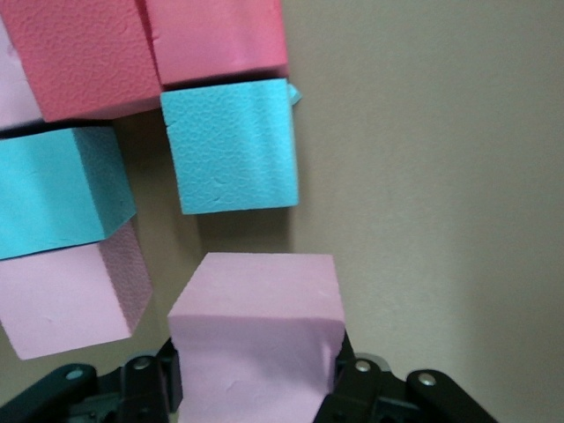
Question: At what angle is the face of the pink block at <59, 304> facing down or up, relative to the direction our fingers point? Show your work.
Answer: Normal (right, down, forward): x=0.14, y=0.25, z=-0.96
Fingers: x=0.01, y=-0.08, z=1.00
Result: Down by 10°.

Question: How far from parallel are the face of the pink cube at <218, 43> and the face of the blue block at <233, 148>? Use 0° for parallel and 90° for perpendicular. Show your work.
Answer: Normal (right, down, forward): x=-0.05, y=0.25, z=-0.97
Other normal: x=-0.06, y=0.26, z=-0.96
Result: 1°.

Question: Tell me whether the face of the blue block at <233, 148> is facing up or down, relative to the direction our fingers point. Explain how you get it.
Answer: Normal (right, down, forward): x=-0.06, y=0.26, z=-0.96
Fingers: x=0.01, y=-0.08, z=1.00
Result: Down.

